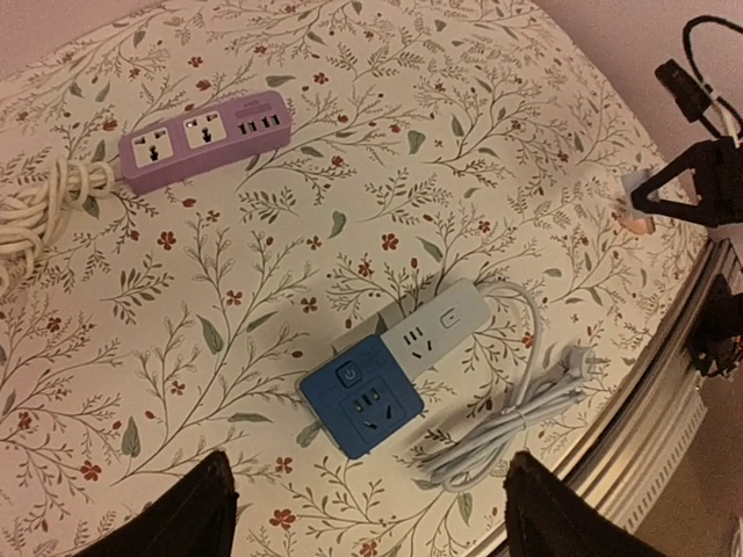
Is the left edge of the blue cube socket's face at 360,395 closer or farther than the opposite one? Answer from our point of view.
Closer
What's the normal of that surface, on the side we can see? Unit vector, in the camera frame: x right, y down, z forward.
x=0.25, y=-0.26, z=-0.93
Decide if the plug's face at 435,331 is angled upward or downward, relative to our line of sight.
Upward
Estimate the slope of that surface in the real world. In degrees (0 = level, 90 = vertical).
1°
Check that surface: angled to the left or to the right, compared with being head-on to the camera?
To the right
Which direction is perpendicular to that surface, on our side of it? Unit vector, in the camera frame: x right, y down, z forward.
x=0.26, y=-0.25, z=-0.93
